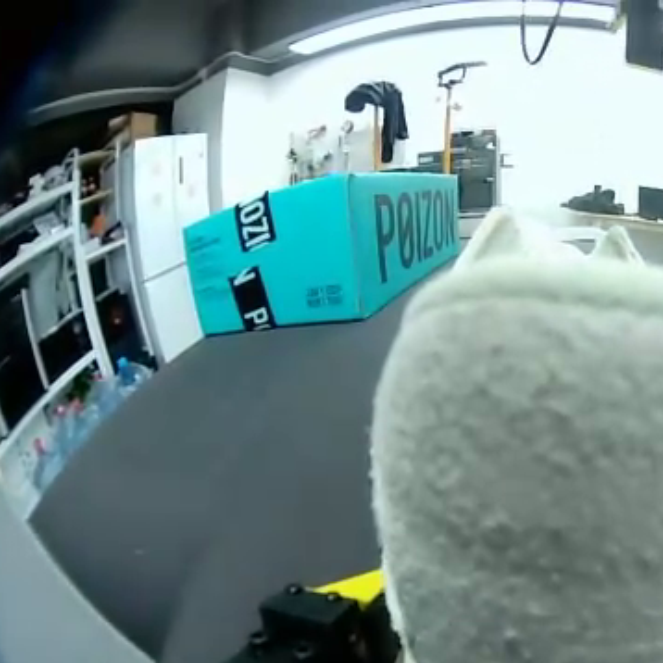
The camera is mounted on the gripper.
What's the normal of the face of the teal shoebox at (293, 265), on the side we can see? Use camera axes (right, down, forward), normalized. (-0.48, 0.38, -0.79)
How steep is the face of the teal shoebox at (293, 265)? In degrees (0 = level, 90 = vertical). 89°
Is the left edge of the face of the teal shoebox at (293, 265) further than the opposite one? yes
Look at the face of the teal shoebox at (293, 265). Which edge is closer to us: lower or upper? upper
